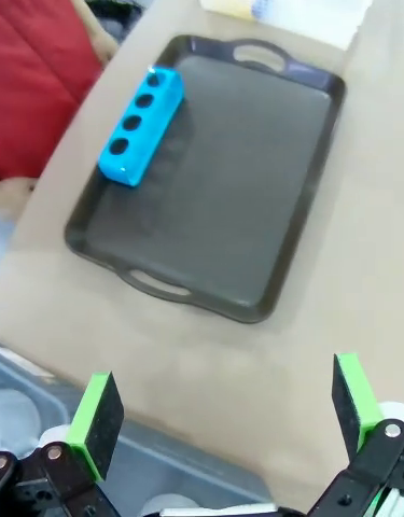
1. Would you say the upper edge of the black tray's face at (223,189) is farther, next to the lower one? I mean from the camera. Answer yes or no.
Yes
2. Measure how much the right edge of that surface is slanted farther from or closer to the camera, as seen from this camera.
Closer by 2 degrees
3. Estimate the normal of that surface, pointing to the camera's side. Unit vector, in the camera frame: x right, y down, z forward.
[-0.09, -0.24, -0.97]
